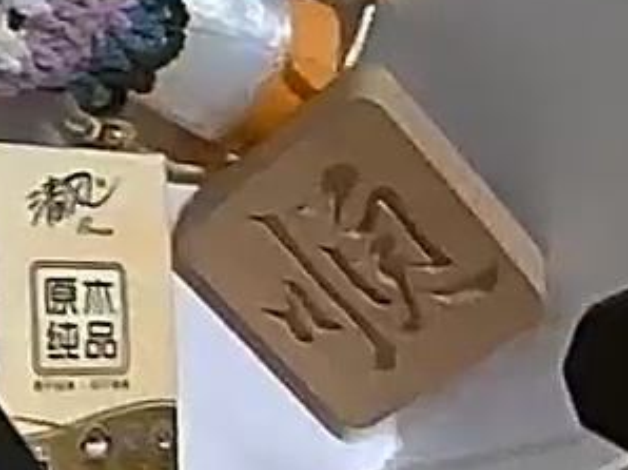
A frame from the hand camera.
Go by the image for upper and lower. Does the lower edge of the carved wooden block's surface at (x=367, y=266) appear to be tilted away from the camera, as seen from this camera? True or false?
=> true
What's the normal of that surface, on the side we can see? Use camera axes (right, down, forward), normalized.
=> [-0.10, 0.58, -0.81]
